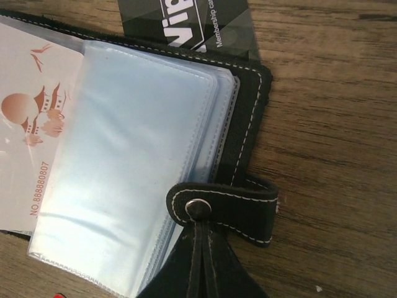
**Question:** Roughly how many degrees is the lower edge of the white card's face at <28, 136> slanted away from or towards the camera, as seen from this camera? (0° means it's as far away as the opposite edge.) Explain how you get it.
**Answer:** Normal (right, down, forward): (0.11, 0.06, -0.99)
Result: 1° away.

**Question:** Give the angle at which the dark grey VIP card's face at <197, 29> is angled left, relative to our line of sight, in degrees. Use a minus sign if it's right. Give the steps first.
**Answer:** Normal (right, down, forward): (-0.23, 0.02, -0.97)
Result: 15

